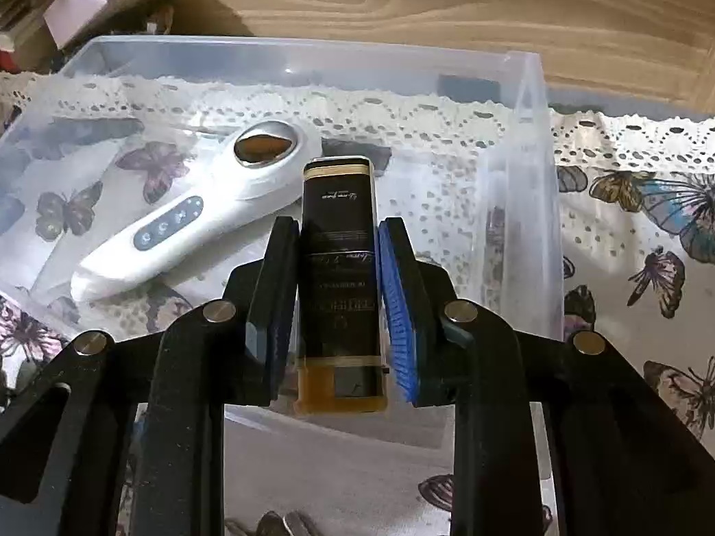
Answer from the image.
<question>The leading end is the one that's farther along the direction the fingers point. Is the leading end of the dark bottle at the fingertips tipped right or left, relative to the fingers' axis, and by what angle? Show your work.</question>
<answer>Ends: upper [338, 156]; lower [340, 414]
Axis, lower to upper (right, down, forward): [-0.03, -0.93, 0.36]
Fingers: [-0.05, -0.55, 0.84]
Result: 0°</answer>
